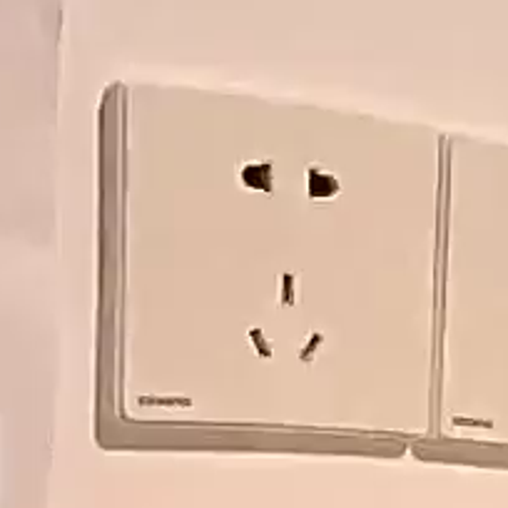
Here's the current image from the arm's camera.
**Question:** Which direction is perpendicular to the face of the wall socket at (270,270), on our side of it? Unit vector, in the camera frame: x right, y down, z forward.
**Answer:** (0.50, -0.05, -0.86)

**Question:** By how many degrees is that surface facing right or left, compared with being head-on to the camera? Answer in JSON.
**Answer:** {"direction": "right", "degrees": 31}

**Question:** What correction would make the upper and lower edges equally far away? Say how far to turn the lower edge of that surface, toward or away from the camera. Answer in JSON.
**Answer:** {"turn": "away", "degrees": 2}

